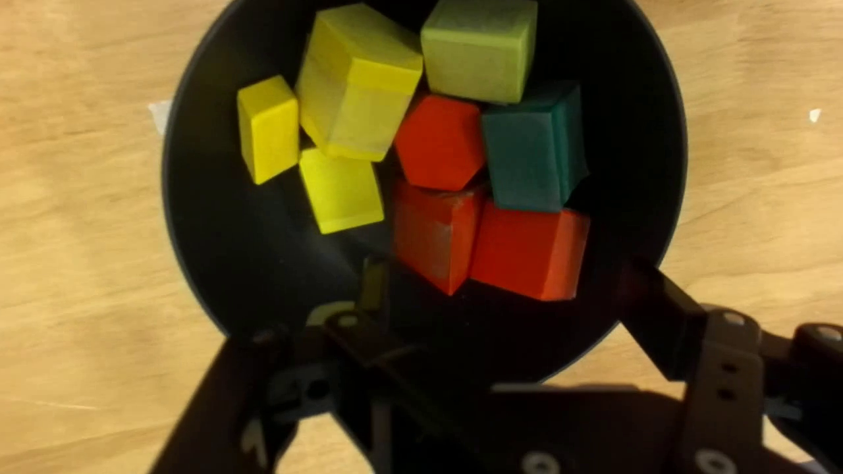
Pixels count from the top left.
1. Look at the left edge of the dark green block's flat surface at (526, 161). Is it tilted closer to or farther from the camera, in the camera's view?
Farther.
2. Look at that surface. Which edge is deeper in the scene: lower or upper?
Lower.
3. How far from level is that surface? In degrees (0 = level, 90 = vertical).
36°.
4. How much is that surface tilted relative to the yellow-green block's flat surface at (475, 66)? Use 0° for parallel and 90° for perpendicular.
17°.
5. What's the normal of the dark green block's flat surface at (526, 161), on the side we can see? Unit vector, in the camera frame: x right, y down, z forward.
x=-0.46, y=0.55, z=-0.70
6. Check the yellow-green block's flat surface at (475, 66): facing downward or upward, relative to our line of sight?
Down.
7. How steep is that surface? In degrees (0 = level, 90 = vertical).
39°.
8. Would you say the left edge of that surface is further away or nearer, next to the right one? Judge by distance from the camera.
Further away.
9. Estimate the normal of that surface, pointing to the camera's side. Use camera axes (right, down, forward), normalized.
x=-0.33, y=0.77, z=-0.54
